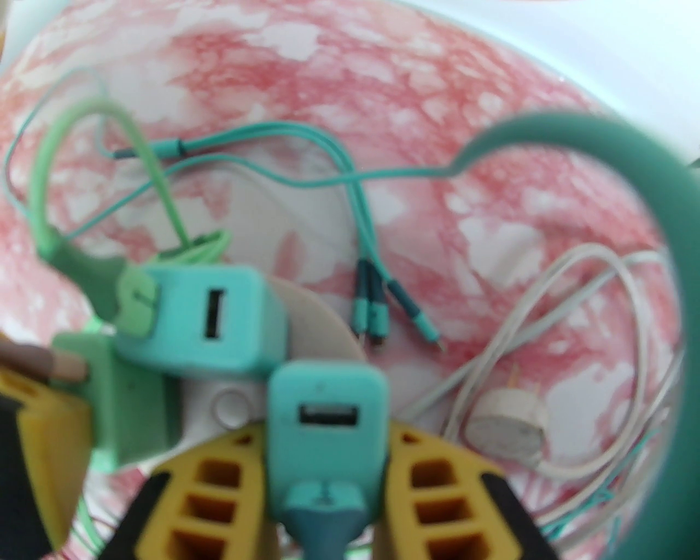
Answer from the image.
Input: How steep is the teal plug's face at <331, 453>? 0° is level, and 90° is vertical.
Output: 3°.
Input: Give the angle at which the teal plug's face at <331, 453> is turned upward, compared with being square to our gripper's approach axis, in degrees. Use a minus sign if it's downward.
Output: 42
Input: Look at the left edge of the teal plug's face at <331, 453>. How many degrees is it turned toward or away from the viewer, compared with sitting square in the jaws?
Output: Away by 1°.
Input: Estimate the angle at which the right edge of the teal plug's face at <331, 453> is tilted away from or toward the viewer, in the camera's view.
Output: 0°.
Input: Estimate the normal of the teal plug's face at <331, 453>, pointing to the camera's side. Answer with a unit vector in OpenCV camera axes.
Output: x=0.04, y=-0.22, z=-0.98
